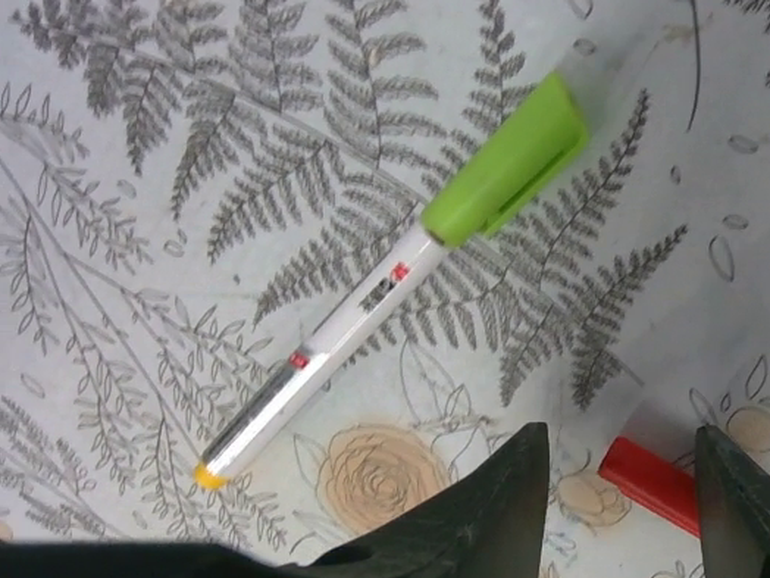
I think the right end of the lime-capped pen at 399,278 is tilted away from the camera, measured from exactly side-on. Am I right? no
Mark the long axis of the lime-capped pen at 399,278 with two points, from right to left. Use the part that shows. 581,97 and 196,481
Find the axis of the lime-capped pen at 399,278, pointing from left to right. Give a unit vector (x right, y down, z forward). (0.60, -0.63, -0.50)
